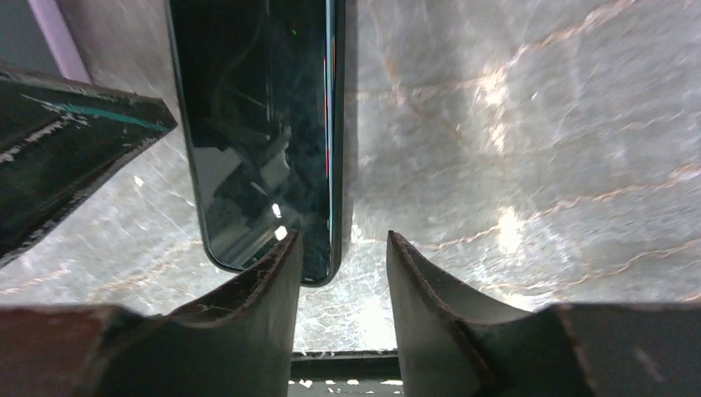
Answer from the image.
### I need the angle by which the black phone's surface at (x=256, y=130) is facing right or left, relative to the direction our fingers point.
13 deg left

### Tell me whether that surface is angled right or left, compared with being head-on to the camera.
Left

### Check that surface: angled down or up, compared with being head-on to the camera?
Down

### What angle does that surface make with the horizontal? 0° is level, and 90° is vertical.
3 deg

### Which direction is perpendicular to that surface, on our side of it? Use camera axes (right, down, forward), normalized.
x=-0.18, y=0.34, z=-0.92

